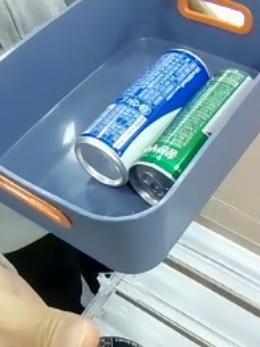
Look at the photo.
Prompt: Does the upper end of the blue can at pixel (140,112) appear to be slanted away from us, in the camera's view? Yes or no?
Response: Yes.

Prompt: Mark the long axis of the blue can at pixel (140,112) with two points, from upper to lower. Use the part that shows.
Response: (196,54) and (87,172)

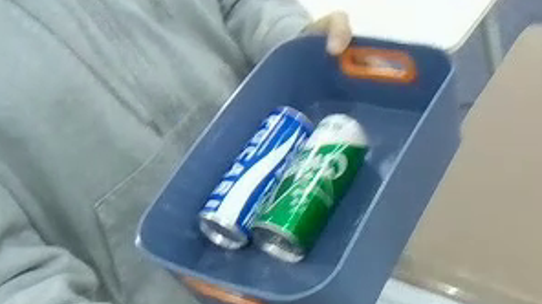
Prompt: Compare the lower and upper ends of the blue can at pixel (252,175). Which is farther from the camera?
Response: The upper end.

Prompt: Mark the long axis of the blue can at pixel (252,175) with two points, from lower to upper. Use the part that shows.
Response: (208,240) and (298,111)

